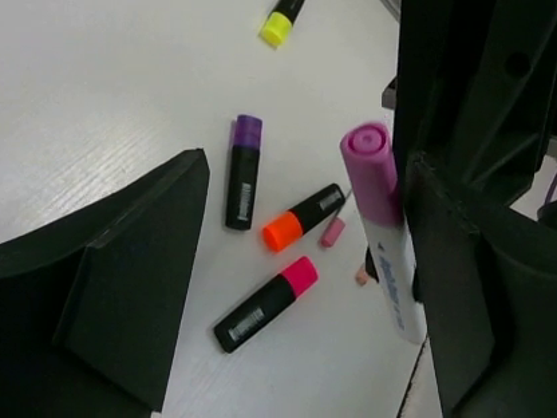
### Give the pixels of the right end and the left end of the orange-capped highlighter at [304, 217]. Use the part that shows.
[342, 191] and [265, 243]

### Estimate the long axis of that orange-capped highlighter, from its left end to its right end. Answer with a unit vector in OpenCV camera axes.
(0.67, -0.41, 0.62)

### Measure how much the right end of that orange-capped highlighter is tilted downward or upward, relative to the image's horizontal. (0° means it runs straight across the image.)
34° up

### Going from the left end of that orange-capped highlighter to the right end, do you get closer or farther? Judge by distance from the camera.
Farther

